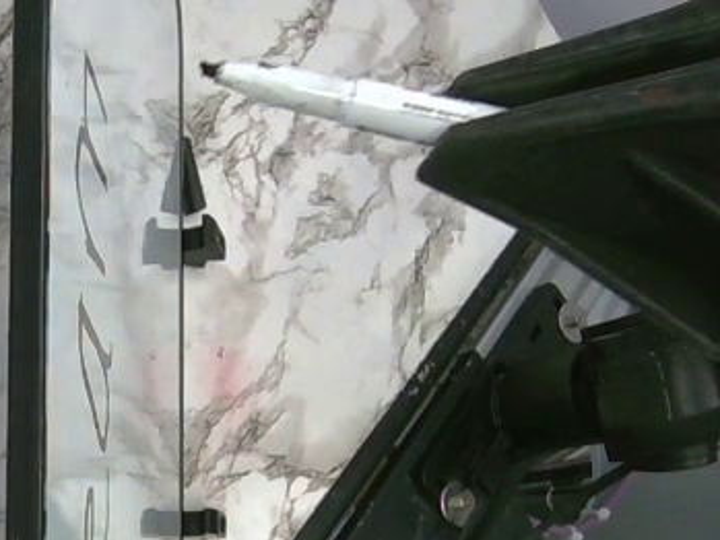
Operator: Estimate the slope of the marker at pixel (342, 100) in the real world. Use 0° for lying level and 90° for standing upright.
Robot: 32 deg
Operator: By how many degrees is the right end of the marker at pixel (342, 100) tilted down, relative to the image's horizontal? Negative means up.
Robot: 12
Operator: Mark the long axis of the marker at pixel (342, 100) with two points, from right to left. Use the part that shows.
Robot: (493, 132) and (199, 70)
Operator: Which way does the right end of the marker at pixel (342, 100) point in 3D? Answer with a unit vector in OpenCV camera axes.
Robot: (0.96, 0.28, 0.07)
